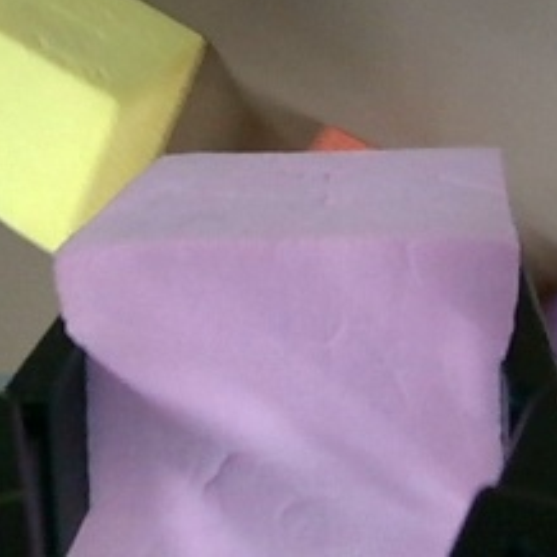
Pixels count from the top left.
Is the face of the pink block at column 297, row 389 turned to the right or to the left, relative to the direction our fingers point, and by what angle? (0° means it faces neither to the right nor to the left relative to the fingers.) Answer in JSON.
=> {"direction": "left", "degrees": 3}
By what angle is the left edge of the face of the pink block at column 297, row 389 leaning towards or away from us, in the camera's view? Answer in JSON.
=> {"direction": "away", "degrees": 7}
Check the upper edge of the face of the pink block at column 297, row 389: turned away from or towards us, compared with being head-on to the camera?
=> Towards.
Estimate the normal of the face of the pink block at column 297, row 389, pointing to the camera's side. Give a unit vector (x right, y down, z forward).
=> [-0.12, 0.42, -0.90]
